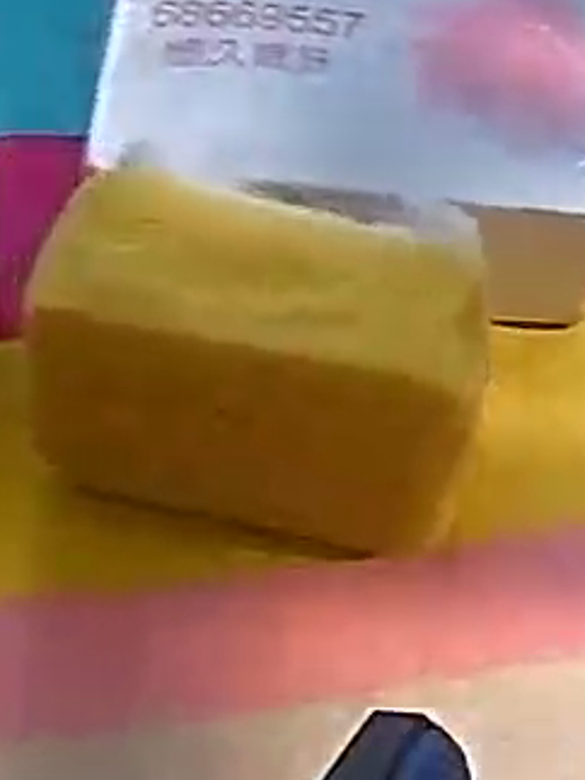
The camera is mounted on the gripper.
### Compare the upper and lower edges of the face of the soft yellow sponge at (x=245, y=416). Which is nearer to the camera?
the upper edge

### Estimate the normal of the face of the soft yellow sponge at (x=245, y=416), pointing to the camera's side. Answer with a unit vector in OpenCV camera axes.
[-0.18, 0.79, -0.58]

